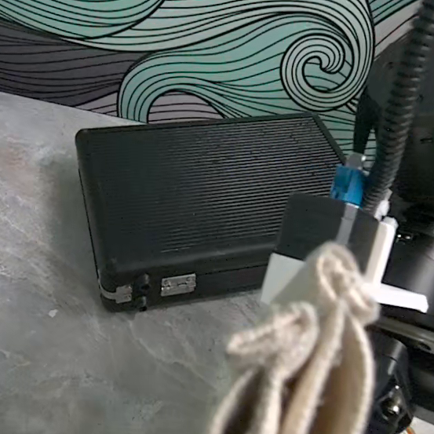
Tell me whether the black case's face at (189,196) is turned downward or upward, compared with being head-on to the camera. Upward.
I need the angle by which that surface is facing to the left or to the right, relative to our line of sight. 6 degrees to the right.
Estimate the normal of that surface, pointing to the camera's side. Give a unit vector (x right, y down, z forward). [0.11, -0.72, -0.69]
